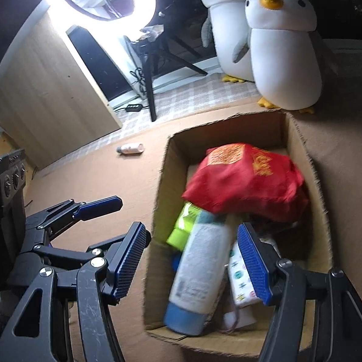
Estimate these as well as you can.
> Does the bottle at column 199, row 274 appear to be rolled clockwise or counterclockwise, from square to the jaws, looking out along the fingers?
Clockwise.
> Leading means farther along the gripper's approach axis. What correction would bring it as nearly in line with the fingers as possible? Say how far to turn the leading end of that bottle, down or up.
Turn it down by 53°.
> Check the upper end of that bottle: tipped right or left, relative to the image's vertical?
Right.
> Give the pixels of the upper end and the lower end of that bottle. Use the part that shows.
column 216, row 213 and column 181, row 333
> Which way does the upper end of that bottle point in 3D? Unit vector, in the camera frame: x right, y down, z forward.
[0.29, -0.90, 0.33]
